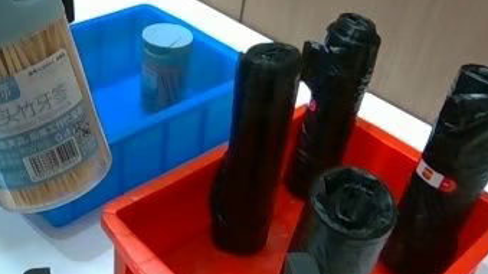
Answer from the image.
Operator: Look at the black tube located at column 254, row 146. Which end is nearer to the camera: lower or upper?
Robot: the upper end
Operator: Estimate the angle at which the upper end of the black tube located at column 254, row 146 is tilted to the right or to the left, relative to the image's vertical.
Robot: 12° to the right
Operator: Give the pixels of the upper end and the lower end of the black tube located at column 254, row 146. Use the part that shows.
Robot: column 275, row 42 and column 233, row 252
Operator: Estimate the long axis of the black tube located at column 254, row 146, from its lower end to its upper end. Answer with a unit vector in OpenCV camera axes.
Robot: [0.15, -0.80, -0.58]
